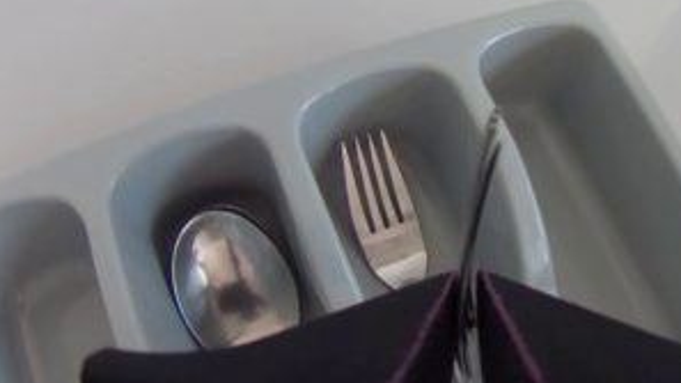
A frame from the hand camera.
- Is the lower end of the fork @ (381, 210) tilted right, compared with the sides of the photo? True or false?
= true
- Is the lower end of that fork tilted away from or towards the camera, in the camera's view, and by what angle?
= 6° towards
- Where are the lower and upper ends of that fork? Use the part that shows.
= (403, 286) and (361, 134)
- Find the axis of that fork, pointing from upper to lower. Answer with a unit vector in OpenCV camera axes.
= [0.24, 0.96, -0.16]
